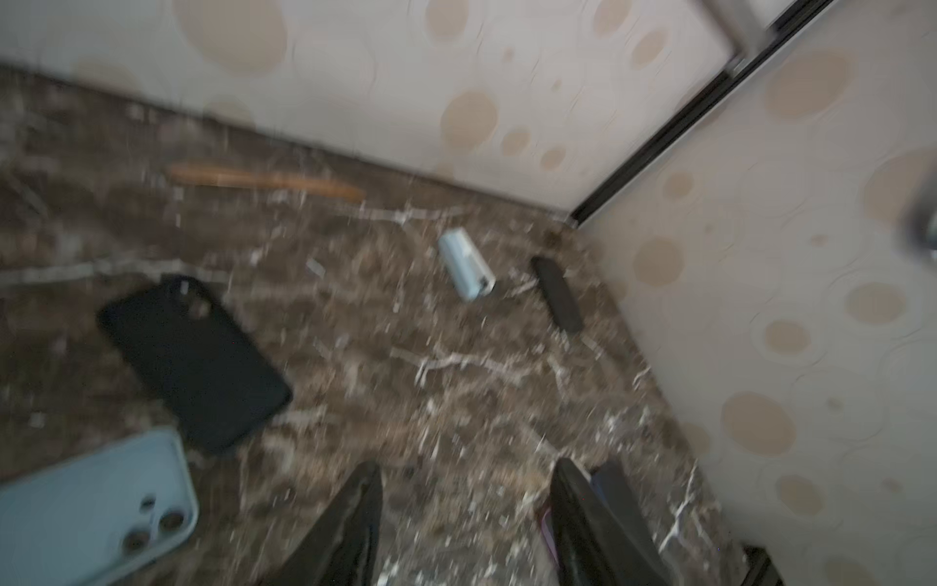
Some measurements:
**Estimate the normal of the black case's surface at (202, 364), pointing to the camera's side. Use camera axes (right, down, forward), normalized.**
[0.54, -0.51, -0.67]

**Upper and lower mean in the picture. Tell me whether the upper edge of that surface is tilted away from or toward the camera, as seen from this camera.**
Away.

